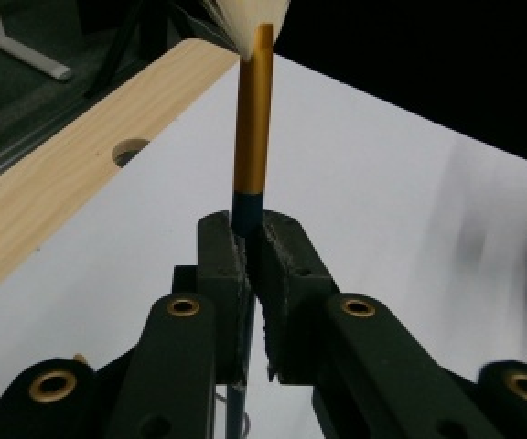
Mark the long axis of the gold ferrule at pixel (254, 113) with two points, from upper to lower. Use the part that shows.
(260, 24) and (249, 193)
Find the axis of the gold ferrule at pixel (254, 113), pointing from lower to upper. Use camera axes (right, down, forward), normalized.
x=0.08, y=-0.95, z=-0.29
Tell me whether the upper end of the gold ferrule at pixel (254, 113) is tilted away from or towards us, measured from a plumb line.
Away from us.
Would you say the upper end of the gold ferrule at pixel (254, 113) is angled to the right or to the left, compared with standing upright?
To the left.
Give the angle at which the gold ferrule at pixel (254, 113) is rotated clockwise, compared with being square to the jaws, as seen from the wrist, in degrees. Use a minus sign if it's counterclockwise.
2
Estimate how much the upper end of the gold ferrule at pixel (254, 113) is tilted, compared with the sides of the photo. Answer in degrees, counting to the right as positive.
4
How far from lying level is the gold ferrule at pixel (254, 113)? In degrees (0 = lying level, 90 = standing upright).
54 degrees.
